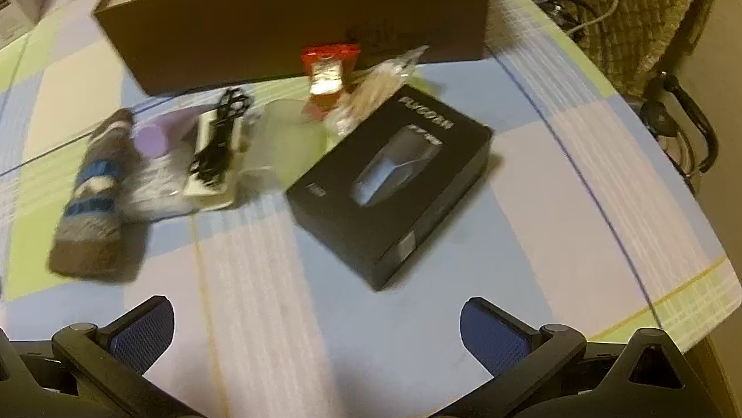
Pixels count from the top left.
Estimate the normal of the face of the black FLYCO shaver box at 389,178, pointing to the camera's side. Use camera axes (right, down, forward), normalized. (-0.07, -0.46, -0.88)
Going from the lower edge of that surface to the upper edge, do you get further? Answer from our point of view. yep
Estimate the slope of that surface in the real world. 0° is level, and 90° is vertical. 0°
